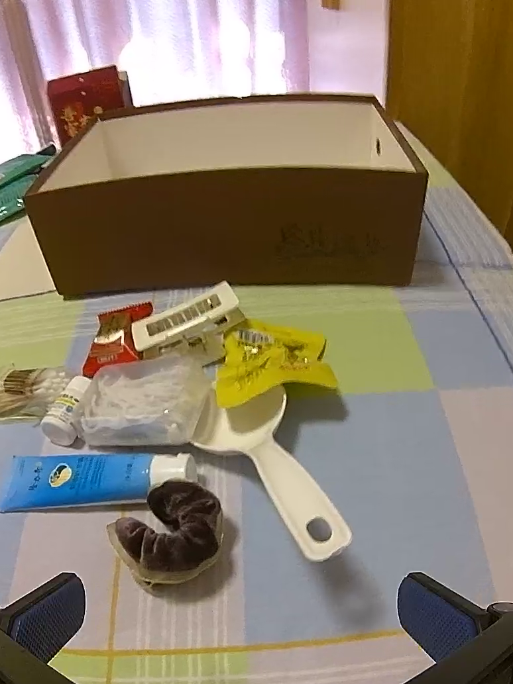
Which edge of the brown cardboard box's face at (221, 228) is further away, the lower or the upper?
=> the lower edge
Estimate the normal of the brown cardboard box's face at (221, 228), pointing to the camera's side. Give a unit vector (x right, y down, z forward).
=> [-0.03, 0.69, -0.73]
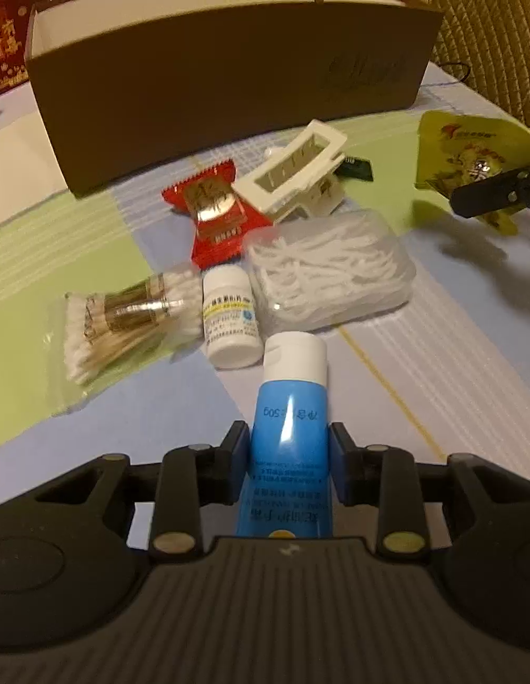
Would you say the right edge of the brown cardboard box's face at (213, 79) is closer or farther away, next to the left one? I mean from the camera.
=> farther away
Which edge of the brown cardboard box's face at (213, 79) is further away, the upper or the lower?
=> the lower edge
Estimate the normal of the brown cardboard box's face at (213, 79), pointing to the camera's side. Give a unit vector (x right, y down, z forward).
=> [0.47, 0.81, -0.36]
